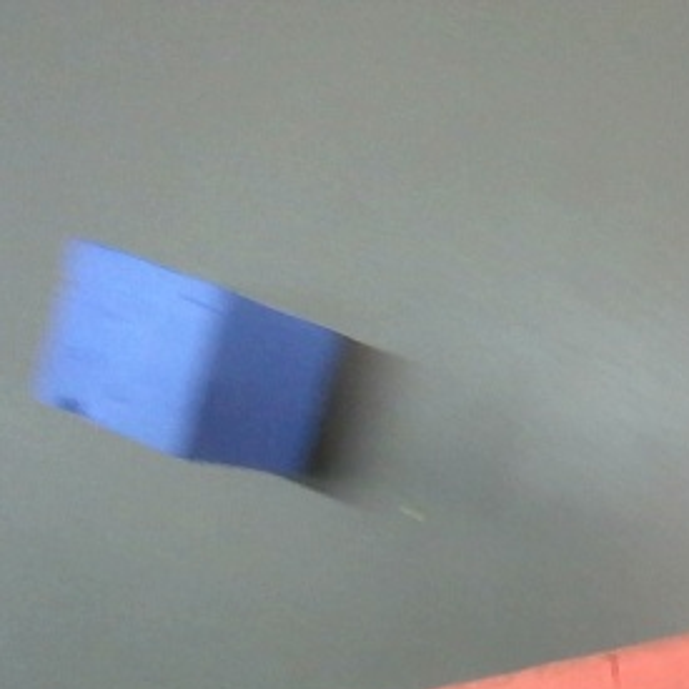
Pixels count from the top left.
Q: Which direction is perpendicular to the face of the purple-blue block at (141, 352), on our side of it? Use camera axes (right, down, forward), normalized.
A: [-0.60, -0.18, -0.78]
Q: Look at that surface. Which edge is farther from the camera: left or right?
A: Left
